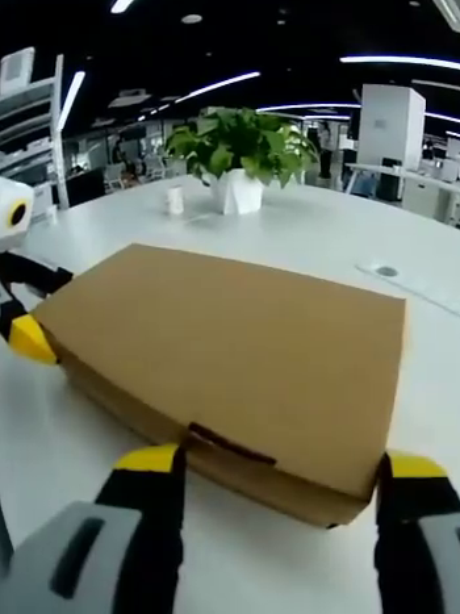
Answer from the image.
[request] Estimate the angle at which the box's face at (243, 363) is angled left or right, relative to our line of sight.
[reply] 6° left
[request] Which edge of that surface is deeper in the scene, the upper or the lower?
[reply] Upper
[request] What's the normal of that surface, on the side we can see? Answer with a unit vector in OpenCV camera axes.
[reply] [-0.10, -0.82, -0.57]
